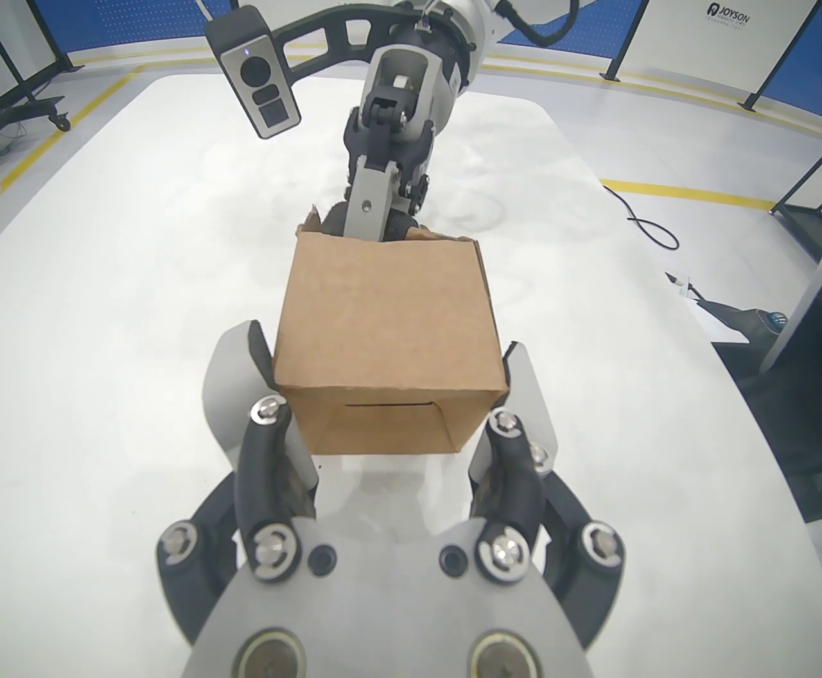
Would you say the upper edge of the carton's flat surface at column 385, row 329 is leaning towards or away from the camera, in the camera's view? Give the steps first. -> Normal (right, down, forward): x=0.10, y=-0.62, z=-0.78
Result: Away
